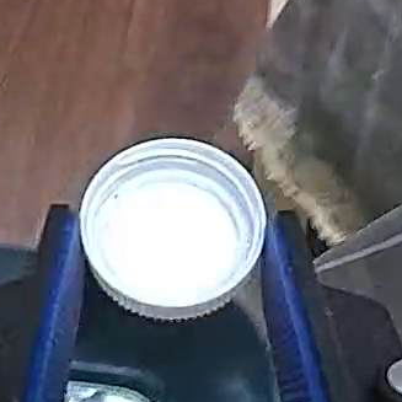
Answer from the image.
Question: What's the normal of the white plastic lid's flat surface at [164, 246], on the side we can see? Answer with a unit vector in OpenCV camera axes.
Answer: x=0.11, y=-0.53, z=-0.84

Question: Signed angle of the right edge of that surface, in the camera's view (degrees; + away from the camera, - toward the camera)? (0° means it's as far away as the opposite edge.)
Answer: 5

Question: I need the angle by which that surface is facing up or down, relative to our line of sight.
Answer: Up by 29°

